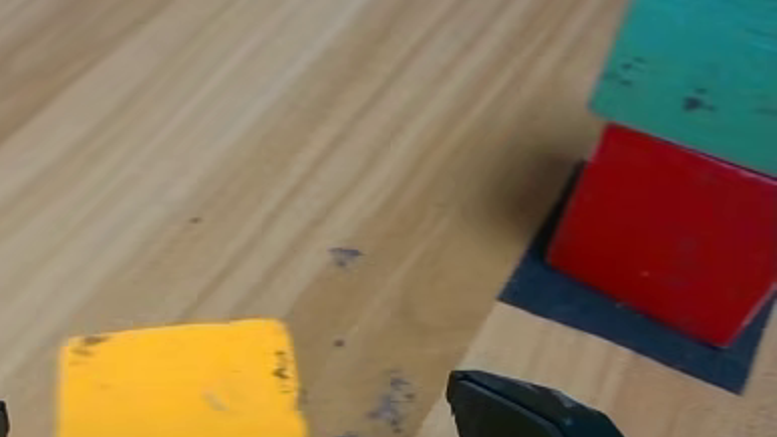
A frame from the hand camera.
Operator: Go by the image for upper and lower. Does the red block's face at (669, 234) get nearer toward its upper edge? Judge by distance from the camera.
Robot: yes
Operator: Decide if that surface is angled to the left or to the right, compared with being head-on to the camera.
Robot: left
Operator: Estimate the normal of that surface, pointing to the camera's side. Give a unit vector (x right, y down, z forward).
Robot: [-0.51, 0.51, -0.70]
